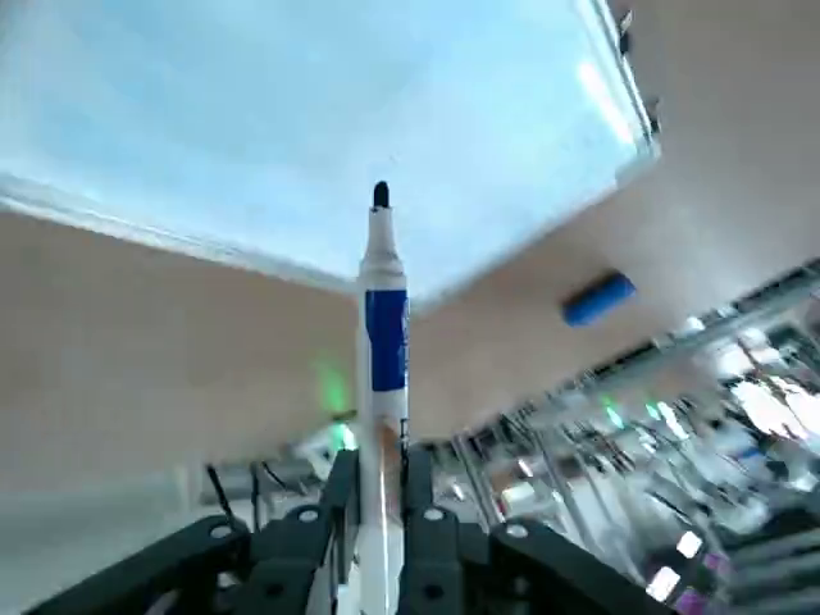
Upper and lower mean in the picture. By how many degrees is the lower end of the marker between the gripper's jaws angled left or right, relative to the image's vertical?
0°
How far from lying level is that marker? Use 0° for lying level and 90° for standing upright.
58°
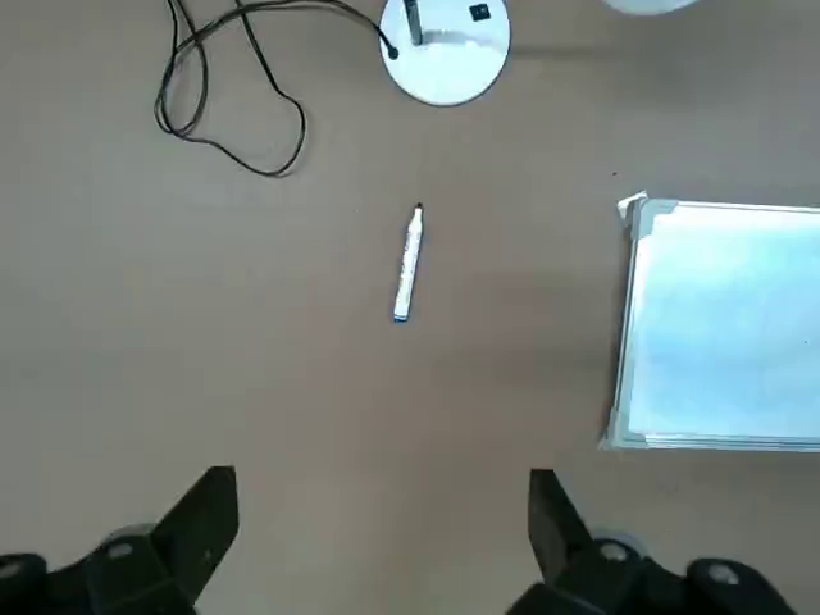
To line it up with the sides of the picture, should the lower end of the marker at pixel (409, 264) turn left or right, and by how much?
turn it 10° right
